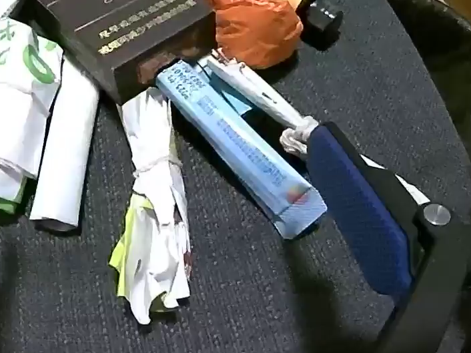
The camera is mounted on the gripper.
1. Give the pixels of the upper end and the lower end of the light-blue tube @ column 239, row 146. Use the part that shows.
column 168, row 65 and column 310, row 225
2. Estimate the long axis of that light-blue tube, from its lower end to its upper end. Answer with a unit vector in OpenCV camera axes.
(-0.64, -0.76, 0.13)
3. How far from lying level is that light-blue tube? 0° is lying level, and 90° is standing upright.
5 degrees
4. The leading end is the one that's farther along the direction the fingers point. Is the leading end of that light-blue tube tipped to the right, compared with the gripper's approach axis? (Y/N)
N
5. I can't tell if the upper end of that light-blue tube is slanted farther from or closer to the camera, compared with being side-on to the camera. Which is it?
farther
